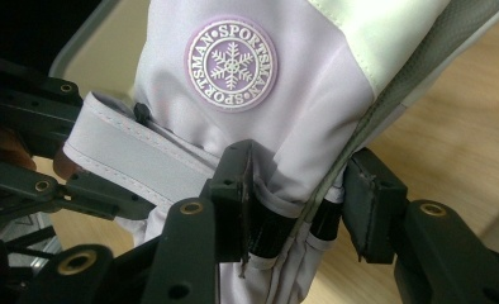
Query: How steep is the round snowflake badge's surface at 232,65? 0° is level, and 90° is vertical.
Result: 47°.
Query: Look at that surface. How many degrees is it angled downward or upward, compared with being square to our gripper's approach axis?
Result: Down by 4°.
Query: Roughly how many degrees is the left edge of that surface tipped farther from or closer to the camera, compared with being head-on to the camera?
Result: Farther by 13°.
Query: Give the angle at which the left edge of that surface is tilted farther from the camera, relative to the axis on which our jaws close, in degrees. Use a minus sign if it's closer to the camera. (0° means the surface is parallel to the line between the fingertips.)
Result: 7
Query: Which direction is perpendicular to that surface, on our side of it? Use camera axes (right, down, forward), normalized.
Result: (-0.17, 0.37, -0.91)
